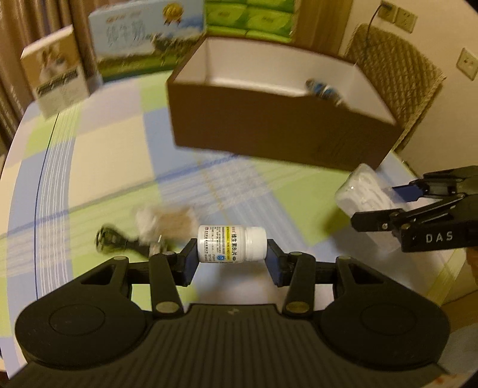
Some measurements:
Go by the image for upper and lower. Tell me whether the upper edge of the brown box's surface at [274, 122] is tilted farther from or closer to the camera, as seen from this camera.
closer to the camera
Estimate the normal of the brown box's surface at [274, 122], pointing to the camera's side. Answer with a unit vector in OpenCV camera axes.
x=-0.11, y=0.83, z=-0.55
